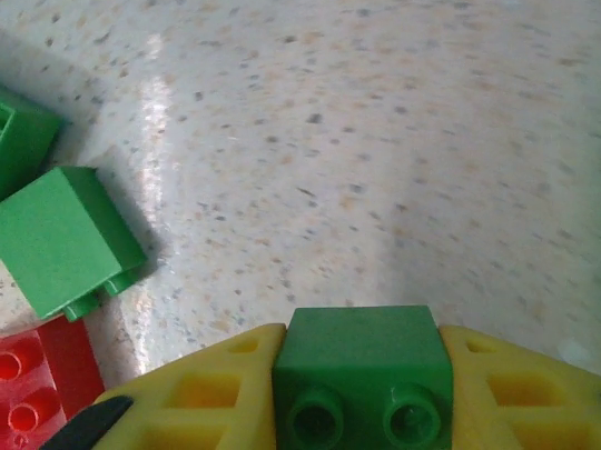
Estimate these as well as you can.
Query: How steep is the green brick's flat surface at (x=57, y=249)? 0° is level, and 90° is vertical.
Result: 1 degree
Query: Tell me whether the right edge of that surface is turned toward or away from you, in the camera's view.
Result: toward
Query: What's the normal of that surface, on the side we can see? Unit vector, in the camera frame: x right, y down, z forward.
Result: [-0.13, 0.10, -0.99]
